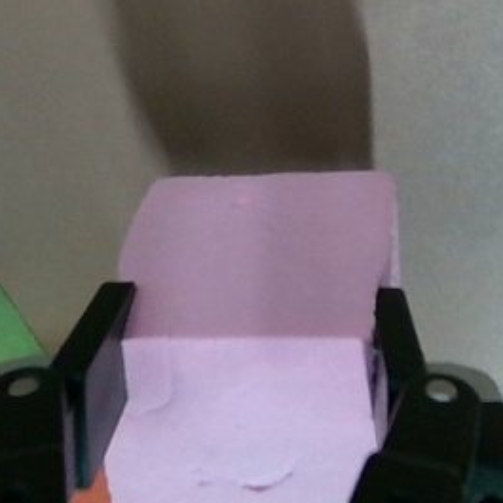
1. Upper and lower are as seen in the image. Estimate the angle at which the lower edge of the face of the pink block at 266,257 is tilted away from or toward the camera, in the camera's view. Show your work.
Normal (right, down, forward): (-0.06, -0.77, -0.64)
Result: 50° toward
